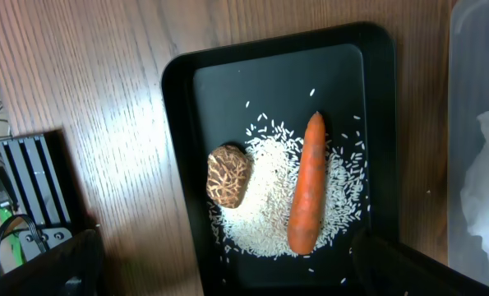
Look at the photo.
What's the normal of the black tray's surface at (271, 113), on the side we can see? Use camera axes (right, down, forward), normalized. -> [-0.08, 0.24, -0.97]
